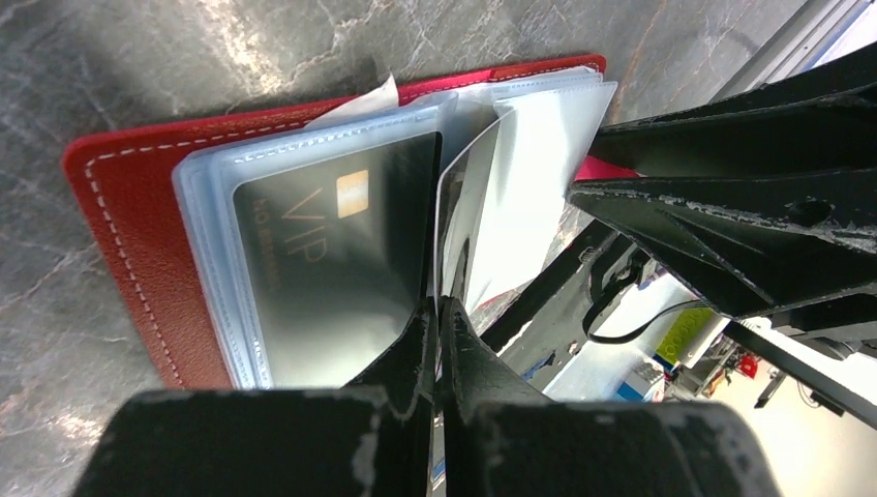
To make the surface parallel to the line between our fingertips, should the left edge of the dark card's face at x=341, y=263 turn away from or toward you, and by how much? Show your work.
Normal (right, down, forward): x=0.67, y=0.48, z=-0.57
Line between the fingertips: x=1.00, y=0.00, z=-0.01
Result: turn it 42° away from me
